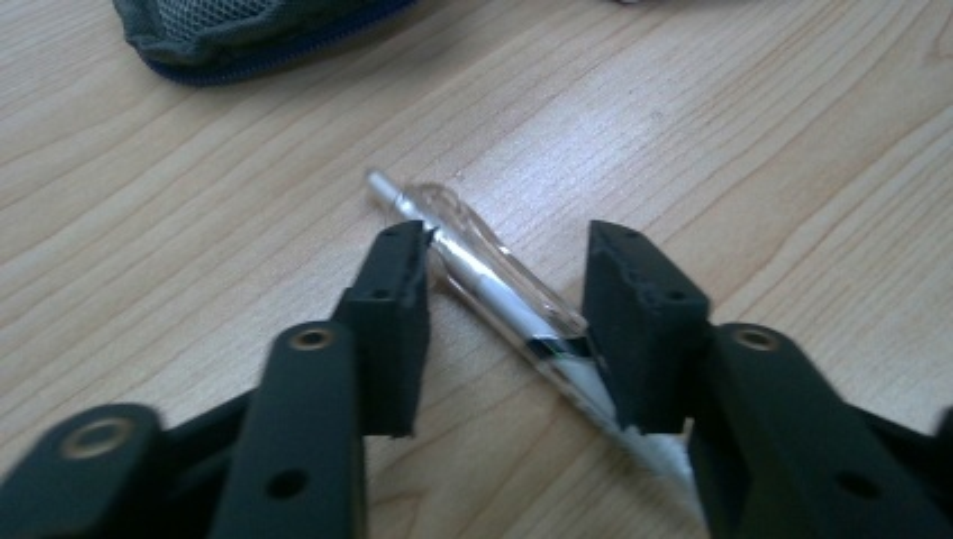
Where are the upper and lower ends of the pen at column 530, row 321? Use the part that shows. column 388, row 154 and column 693, row 510
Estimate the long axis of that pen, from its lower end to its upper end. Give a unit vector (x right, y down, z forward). x=-0.62, y=-0.73, z=0.29
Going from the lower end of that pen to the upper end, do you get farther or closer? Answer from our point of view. Farther.
